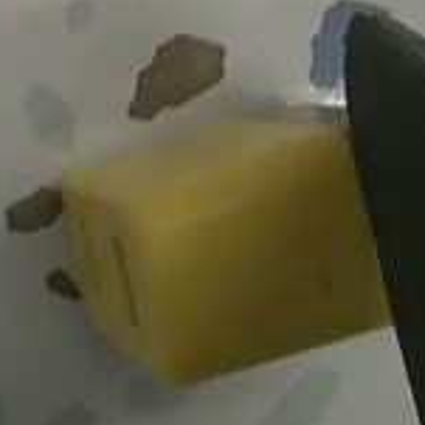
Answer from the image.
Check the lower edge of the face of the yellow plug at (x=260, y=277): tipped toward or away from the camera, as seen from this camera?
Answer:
away from the camera
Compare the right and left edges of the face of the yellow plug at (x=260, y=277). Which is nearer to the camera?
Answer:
the left edge
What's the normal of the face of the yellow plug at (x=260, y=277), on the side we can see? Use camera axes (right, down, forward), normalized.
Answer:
x=0.25, y=0.23, z=-0.94
